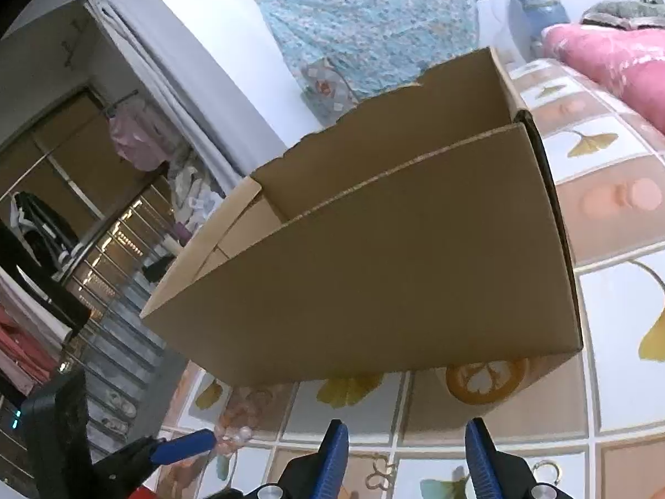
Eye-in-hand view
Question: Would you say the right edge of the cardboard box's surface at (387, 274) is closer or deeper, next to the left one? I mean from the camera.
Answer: Closer.

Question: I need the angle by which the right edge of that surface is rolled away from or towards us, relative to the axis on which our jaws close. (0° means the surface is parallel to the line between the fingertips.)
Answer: Towards by 9°.

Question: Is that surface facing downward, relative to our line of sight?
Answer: Yep.

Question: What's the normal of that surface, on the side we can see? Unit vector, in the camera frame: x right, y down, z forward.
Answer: [-0.28, 0.68, -0.67]

